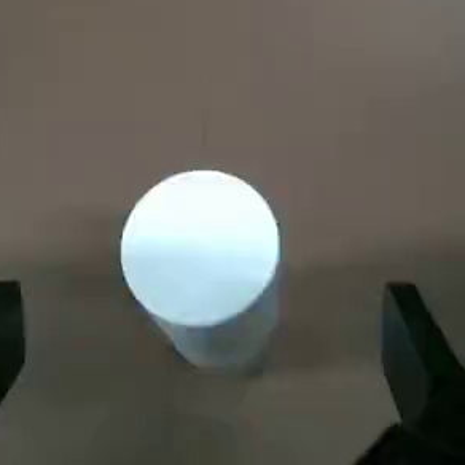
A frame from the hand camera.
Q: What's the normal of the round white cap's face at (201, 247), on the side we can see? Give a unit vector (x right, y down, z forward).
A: [-0.06, -0.31, -0.95]
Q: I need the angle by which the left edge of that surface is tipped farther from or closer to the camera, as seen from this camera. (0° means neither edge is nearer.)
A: Farther by 6°
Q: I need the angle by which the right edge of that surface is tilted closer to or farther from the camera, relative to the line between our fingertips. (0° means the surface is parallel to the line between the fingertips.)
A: Closer by 2°
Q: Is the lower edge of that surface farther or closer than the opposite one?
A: Closer
